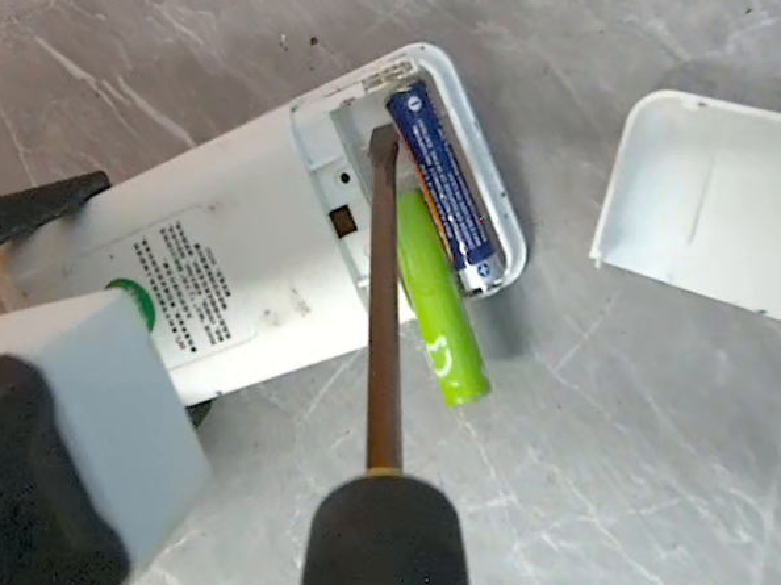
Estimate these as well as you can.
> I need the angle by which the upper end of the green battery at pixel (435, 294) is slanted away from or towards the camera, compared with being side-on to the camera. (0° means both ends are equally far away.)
8° towards the camera.
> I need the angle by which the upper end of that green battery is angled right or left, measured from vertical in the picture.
16° left.
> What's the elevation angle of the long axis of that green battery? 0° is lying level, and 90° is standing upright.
16°.
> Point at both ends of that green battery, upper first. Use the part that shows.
(406, 190) and (465, 403)
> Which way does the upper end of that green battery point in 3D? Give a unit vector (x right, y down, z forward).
[-0.29, -0.95, -0.12]
